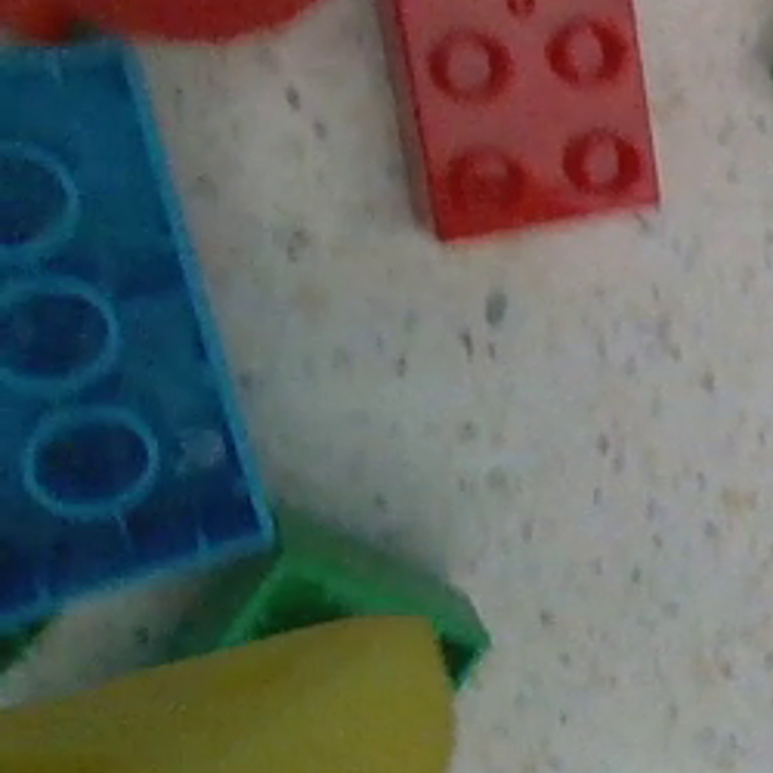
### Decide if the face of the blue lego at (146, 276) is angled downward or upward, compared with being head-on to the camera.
downward

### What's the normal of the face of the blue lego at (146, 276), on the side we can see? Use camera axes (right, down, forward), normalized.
[0.13, 0.28, -0.95]

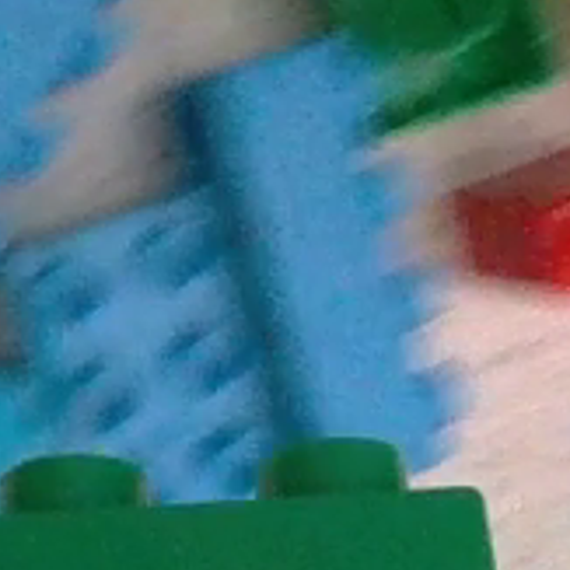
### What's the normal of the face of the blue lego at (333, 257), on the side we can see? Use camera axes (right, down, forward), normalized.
[0.33, 0.08, -0.94]

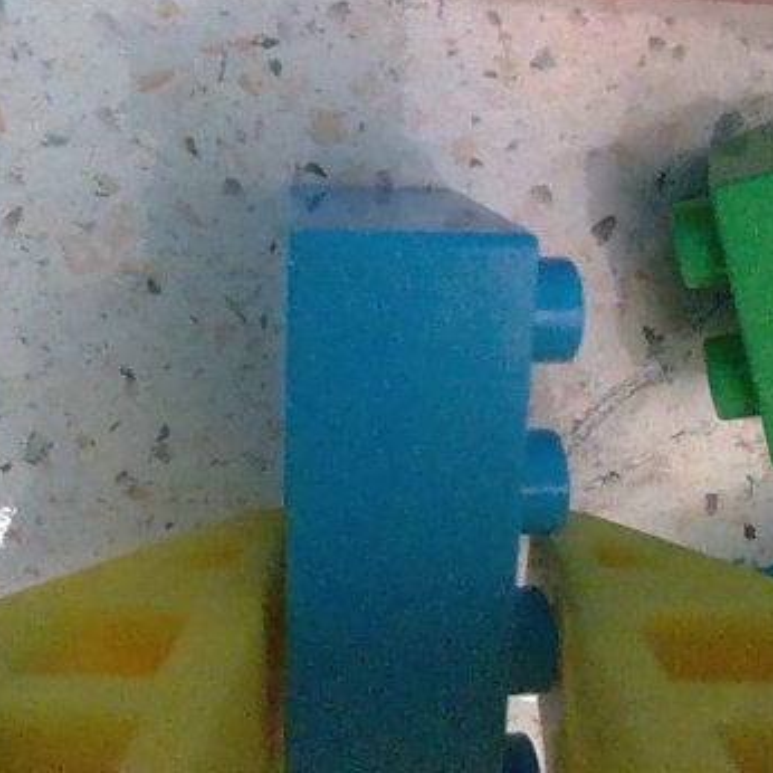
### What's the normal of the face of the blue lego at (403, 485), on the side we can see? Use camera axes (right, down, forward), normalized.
[0.08, 0.39, -0.92]

